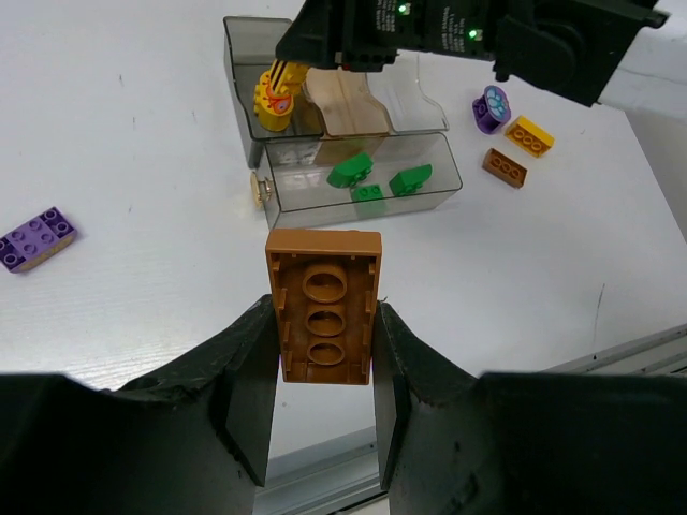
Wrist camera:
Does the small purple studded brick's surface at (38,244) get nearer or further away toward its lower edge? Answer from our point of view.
Nearer.
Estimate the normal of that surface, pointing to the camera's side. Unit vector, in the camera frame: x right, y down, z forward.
(0.34, -0.28, -0.90)
